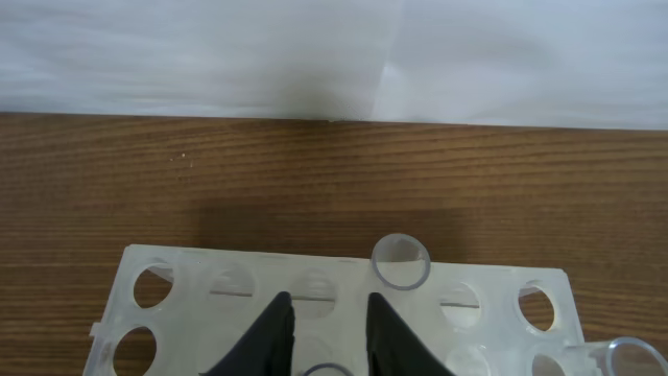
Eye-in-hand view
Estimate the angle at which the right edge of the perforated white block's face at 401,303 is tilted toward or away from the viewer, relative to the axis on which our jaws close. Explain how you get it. Normal (right, down, forward): [0.04, -0.43, -0.90]
Line between the fingertips: [1.00, 0.03, 0.00]
Result: 1 degree away
